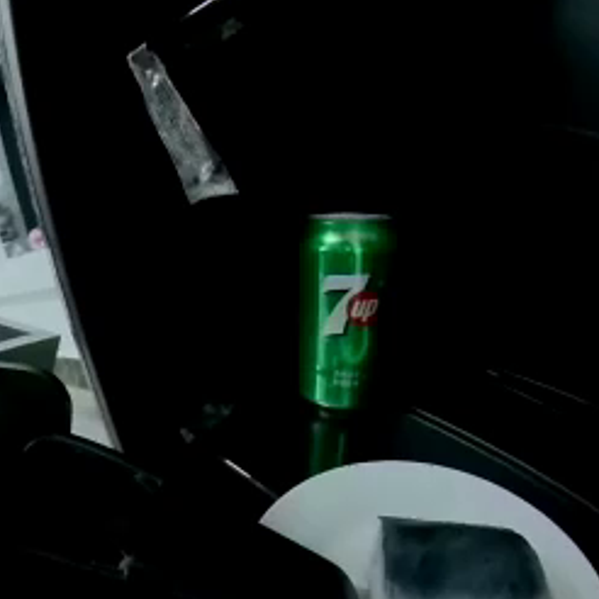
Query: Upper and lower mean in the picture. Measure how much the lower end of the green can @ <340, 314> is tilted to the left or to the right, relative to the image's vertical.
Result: To the left by 6 deg.
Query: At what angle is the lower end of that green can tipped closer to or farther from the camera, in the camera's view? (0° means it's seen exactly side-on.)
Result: Farther from the camera by 16 deg.
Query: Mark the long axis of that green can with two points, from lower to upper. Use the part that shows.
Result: <329, 409> and <349, 211>
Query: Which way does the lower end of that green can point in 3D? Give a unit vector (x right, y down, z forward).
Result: [-0.04, 0.97, 0.23]
